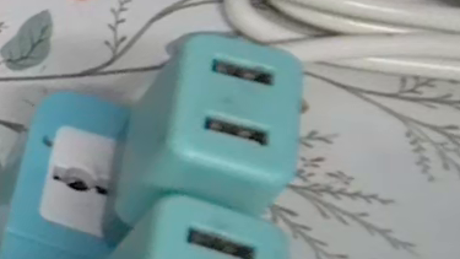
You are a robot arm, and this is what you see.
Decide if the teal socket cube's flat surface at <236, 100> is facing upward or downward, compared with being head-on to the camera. up
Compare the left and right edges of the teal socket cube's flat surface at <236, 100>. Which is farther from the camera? right
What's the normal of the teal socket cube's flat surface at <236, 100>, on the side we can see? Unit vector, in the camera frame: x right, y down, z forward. (0.38, -0.59, -0.72)
